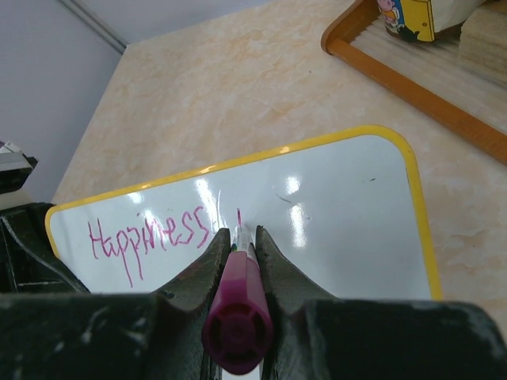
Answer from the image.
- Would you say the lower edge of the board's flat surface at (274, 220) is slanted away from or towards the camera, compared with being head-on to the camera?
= Away from the camera
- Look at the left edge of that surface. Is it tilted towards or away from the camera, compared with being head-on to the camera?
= Away from the camera
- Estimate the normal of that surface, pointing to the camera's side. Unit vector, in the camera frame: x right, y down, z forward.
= x=-0.43, y=0.19, z=-0.88
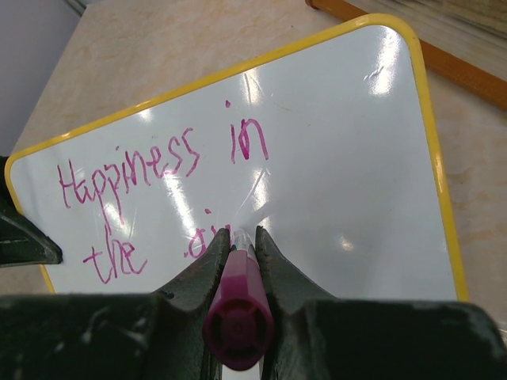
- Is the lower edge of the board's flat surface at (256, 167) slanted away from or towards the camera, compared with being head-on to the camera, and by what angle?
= 9° away from the camera
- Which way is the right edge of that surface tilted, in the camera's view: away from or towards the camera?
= Towards the camera
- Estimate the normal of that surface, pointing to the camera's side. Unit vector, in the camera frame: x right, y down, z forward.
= x=-0.33, y=0.21, z=-0.92
